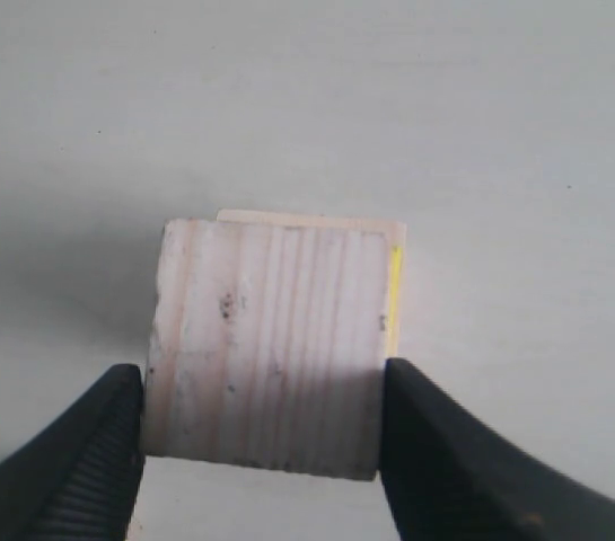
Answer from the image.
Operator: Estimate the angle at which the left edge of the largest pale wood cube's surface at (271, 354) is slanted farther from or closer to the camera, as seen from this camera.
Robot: 4 degrees farther from the camera
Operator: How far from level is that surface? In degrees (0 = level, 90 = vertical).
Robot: 5 degrees
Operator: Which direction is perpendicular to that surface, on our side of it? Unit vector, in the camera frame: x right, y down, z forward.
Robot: x=0.00, y=-0.05, z=-1.00
